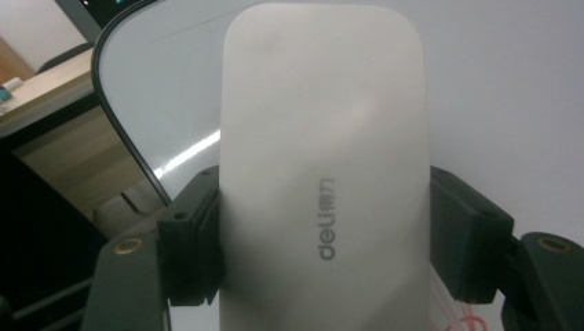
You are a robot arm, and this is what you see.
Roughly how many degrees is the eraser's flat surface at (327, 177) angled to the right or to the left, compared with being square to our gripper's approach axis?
Right by 1 deg.

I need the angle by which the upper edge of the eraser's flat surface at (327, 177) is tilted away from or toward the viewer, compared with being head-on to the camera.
Away by 1 deg.

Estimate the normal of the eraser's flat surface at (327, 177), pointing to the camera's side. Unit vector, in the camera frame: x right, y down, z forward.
(0.01, -0.05, -1.00)

